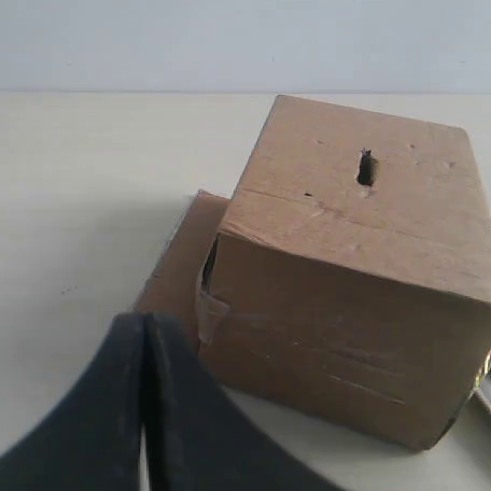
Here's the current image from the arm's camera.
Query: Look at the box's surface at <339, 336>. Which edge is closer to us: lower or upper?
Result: the upper edge
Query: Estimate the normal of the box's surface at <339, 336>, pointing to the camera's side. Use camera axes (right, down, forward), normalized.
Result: x=-0.16, y=0.60, z=-0.78
